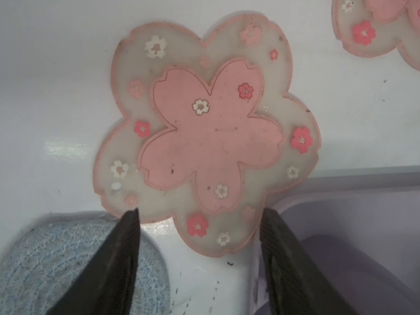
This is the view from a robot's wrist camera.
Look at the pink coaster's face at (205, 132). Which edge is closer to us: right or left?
Left.
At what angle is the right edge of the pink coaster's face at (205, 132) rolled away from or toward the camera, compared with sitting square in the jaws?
Away by 11°.
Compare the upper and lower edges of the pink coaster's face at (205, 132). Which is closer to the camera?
Upper.
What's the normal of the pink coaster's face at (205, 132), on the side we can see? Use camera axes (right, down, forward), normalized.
[0.22, 0.35, -0.91]
